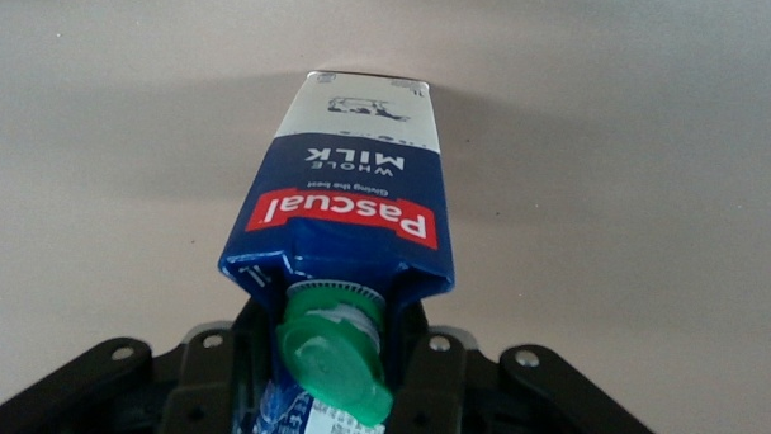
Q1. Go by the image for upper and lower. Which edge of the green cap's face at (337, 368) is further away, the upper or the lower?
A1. The lower edge

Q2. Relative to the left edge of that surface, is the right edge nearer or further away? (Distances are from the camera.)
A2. Nearer

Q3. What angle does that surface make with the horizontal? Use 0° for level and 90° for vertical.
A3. 14 degrees

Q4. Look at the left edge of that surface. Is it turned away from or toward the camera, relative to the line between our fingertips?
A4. Away from the camera

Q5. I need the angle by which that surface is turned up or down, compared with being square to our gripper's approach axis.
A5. 11 degrees down

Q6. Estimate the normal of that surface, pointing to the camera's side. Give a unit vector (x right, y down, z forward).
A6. (-0.24, 0.41, -0.88)

